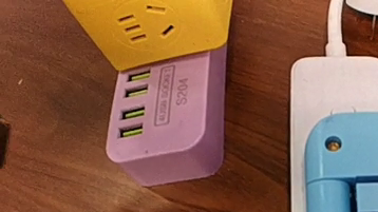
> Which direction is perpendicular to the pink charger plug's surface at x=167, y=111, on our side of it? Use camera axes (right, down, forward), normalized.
x=-0.33, y=-0.51, z=-0.79
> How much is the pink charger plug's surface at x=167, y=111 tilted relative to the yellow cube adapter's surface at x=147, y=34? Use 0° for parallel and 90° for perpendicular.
87 degrees
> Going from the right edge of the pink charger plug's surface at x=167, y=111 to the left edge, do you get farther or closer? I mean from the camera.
farther
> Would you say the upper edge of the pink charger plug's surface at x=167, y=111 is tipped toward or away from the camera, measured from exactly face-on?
away
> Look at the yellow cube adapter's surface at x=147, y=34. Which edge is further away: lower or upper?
lower
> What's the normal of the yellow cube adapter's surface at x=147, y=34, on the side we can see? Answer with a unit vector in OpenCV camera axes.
x=-0.05, y=0.82, z=-0.57
